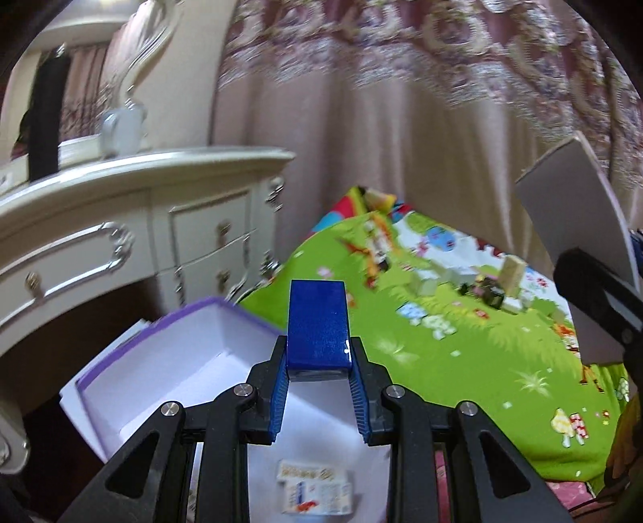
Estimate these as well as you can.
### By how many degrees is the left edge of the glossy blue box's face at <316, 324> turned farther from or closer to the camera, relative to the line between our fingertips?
0°.

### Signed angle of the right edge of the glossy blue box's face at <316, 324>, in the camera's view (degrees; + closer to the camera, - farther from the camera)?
-1

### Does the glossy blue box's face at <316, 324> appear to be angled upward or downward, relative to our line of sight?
Up.

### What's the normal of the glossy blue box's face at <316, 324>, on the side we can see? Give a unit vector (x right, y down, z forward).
(0.03, -0.67, -0.74)

